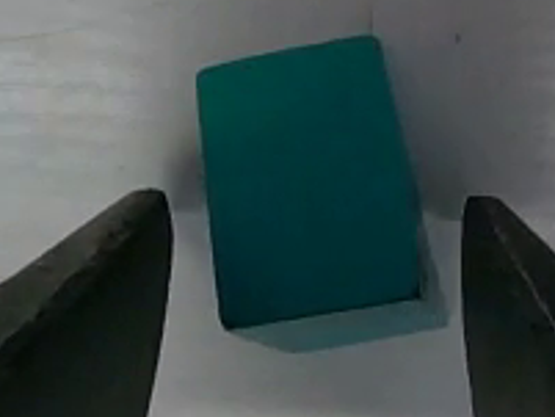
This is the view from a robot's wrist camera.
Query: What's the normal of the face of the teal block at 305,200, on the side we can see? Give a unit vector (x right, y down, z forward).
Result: x=-0.12, y=-0.14, z=-0.98
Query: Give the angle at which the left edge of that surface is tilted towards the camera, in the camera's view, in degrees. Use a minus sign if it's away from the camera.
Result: -5
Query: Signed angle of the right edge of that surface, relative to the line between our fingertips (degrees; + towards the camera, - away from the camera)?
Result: 2
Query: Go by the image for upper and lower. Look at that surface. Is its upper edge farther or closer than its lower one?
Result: farther
